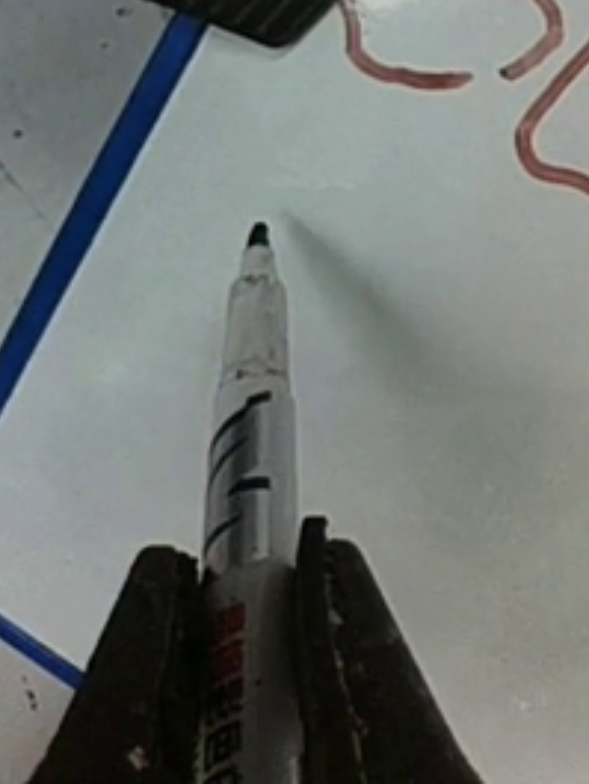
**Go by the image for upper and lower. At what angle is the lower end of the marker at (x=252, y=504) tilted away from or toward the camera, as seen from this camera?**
46° toward the camera

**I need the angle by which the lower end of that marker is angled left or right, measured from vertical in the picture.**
2° left

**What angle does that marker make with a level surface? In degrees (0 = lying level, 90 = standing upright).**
23°

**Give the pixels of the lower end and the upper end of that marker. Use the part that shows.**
(x=243, y=783) and (x=259, y=226)

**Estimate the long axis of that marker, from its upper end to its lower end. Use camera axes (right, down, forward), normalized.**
x=0.02, y=0.66, z=-0.75

